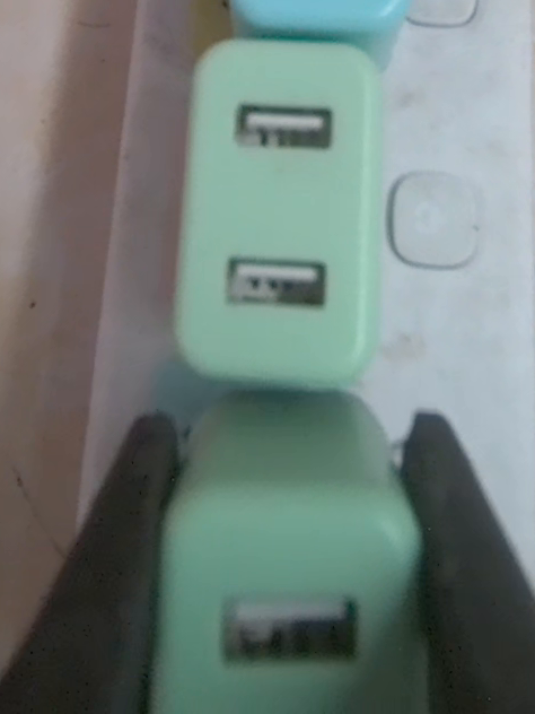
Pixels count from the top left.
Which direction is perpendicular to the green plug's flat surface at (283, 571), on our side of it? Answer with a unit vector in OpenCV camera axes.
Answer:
[-0.01, 0.28, -0.96]
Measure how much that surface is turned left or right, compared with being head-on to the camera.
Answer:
Right by 1 degree.
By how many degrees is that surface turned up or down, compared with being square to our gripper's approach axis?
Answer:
Up by 33 degrees.
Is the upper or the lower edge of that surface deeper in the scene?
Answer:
Lower.
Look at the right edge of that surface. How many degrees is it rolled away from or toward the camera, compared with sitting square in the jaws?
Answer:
Away by 1 degree.
